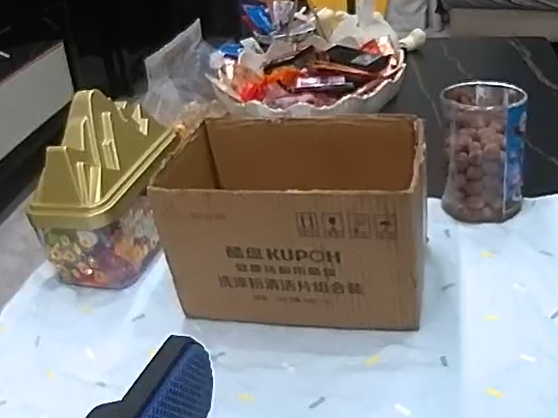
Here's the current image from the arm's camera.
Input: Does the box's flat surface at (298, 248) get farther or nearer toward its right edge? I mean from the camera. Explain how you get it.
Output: Normal (right, down, forward): x=-0.26, y=0.55, z=-0.79
Result: nearer
